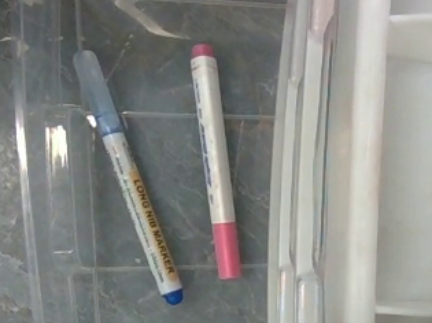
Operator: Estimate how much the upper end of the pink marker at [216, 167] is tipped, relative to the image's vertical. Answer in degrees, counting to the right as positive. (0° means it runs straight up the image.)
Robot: -7
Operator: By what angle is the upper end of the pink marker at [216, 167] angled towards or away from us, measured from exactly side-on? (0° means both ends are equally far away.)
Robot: away by 9 degrees
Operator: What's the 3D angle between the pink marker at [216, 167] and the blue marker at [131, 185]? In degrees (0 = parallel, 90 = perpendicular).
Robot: 13 degrees
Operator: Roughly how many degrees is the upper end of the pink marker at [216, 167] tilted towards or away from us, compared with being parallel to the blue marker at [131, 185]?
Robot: away by 4 degrees
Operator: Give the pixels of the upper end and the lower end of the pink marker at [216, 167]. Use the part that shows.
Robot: [201, 44] and [231, 278]
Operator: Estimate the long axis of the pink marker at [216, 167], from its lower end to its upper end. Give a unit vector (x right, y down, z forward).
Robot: [-0.10, -0.98, 0.16]
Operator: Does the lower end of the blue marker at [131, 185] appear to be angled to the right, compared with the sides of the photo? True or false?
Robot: true
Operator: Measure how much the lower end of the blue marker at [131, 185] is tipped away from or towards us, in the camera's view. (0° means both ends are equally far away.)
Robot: towards by 6 degrees
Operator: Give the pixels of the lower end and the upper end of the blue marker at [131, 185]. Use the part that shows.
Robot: [176, 303] and [80, 51]
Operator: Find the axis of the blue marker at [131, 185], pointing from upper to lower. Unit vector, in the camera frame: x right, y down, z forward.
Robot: [0.31, 0.95, -0.09]
